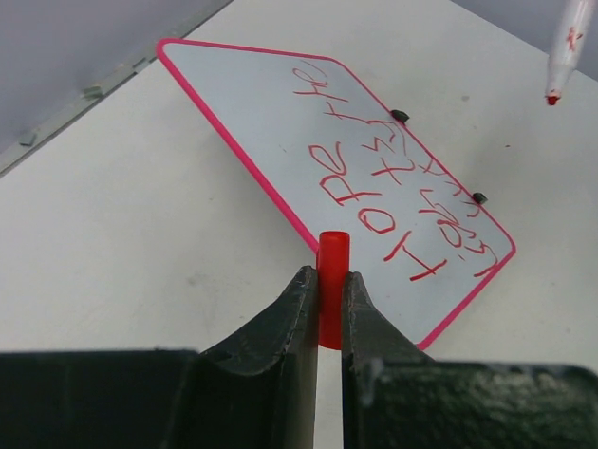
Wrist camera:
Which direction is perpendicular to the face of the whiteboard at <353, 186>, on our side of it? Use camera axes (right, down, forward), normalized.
[0.44, -0.63, -0.64]
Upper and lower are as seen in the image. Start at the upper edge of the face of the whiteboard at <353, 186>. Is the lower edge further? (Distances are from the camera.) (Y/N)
N
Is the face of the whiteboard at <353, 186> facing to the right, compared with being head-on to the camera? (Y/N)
Y
